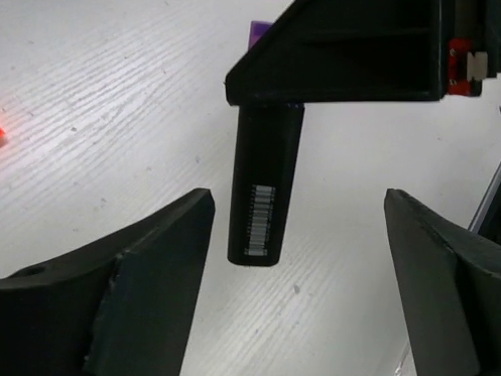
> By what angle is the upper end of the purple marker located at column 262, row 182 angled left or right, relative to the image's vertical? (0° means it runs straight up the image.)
7° right
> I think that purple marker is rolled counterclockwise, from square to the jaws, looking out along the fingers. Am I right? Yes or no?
no
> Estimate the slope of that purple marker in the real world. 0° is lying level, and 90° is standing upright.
33°
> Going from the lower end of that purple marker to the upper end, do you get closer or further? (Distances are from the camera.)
closer
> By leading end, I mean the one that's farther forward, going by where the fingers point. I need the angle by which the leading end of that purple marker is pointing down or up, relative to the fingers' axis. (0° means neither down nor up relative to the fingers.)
55° up
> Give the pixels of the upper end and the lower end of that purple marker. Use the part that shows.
column 272, row 100 and column 252, row 266
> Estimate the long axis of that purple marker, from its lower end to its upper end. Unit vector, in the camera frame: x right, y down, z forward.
x=0.10, y=-0.93, z=-0.36
